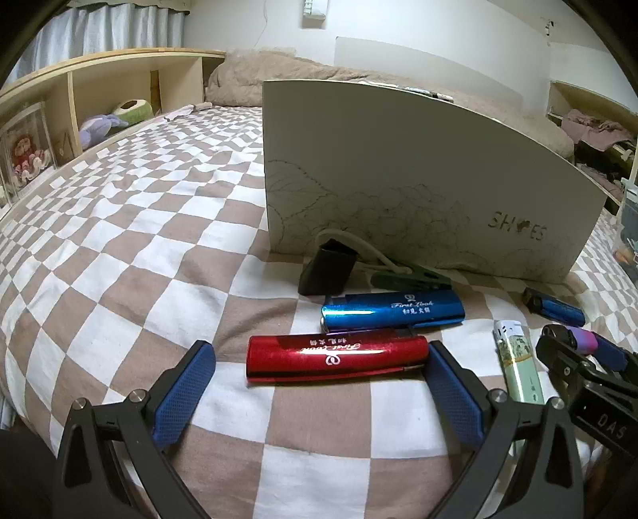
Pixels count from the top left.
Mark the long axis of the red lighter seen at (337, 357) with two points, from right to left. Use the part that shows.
(429, 346) and (245, 359)
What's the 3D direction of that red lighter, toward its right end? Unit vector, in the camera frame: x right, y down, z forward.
[0.99, -0.01, 0.11]
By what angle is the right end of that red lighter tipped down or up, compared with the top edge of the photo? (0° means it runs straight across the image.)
Up by 4°.
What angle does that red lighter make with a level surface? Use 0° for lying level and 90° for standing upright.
0°.
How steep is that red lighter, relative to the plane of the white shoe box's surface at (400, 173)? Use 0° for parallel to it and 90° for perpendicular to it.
11°.
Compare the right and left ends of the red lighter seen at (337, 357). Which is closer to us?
Left.
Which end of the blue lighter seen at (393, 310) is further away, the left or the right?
Right.
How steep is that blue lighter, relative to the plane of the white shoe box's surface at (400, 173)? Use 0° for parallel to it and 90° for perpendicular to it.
10°.
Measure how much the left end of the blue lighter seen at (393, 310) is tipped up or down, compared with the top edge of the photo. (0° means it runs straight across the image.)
Down by 4°.
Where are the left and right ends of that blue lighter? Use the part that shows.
(321, 314) and (464, 304)
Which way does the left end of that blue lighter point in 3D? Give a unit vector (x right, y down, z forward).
[-1.00, 0.01, -0.09]
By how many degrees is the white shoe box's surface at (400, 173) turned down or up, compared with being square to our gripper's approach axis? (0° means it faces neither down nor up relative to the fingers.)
Down by 28°.
